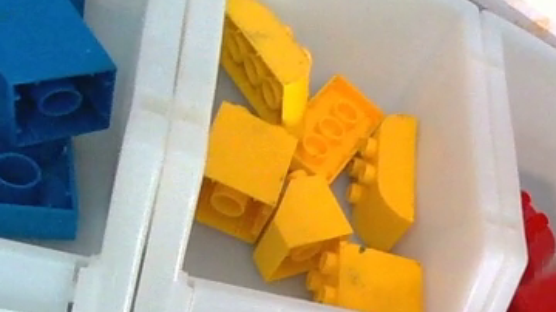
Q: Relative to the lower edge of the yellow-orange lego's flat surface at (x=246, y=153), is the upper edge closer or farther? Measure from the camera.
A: Farther
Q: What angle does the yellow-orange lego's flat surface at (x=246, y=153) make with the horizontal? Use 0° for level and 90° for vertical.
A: 3 deg
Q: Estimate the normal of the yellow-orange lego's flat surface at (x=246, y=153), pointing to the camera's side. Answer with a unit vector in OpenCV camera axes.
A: (0.32, -0.55, -0.77)
